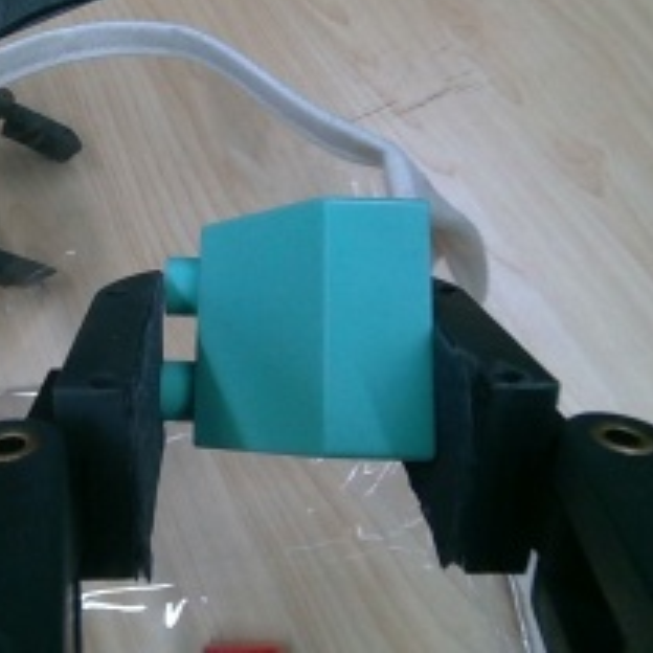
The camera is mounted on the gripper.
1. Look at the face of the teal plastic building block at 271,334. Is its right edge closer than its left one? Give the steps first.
Normal (right, down, forward): [-0.55, -0.08, -0.83]
Result: yes
